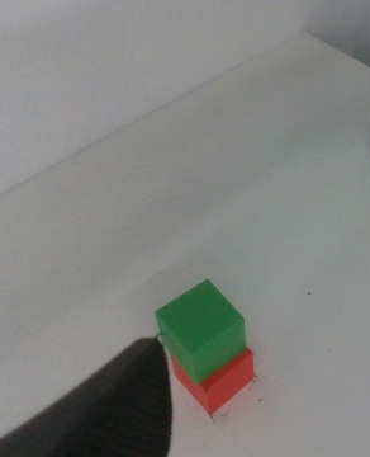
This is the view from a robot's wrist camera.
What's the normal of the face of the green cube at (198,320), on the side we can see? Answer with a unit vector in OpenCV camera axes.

(-0.10, -0.60, -0.79)

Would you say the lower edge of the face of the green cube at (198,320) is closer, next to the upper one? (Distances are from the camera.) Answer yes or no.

Yes

